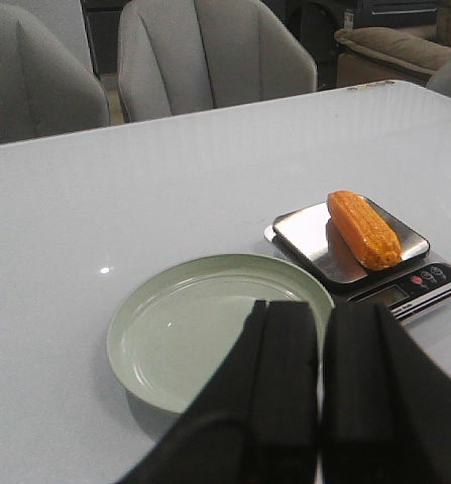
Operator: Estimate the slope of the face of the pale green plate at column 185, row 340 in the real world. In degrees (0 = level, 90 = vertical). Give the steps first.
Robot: Normal (right, down, forward): (0.00, -0.82, -0.57)
Up: (-0.05, -0.82, -0.57)
Result: 3 deg
